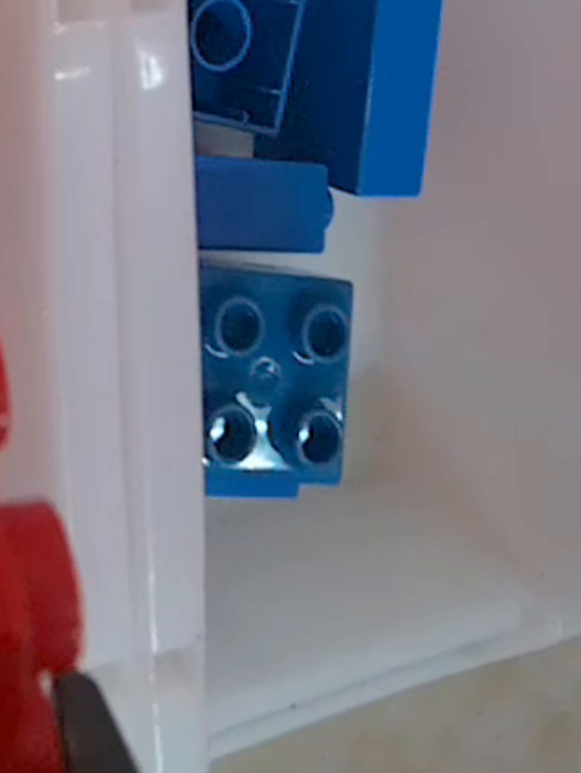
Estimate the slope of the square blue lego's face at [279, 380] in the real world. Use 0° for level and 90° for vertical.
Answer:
9 degrees
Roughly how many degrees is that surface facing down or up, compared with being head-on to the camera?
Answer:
down by 15 degrees
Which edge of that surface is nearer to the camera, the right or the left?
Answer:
left
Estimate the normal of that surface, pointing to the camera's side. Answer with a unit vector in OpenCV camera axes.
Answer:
[0.52, 0.22, -0.82]
